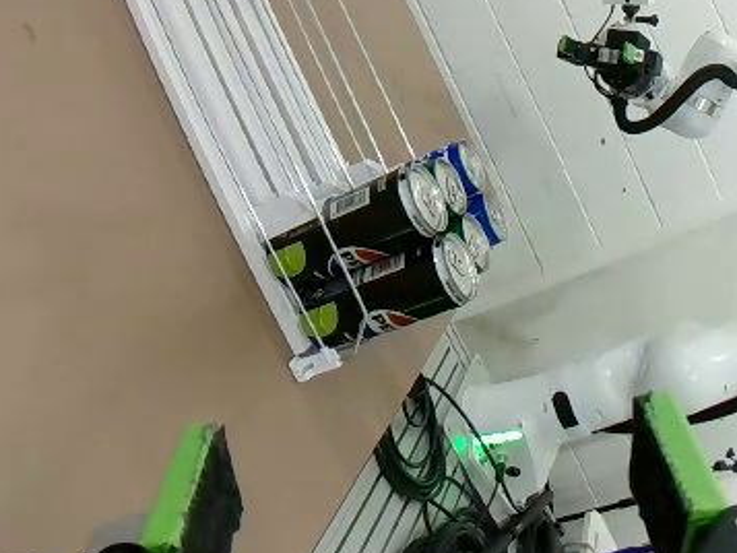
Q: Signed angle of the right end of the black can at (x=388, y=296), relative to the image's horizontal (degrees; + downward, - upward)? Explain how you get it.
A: Ends: right (x=474, y=262); left (x=303, y=330)
Result: -22
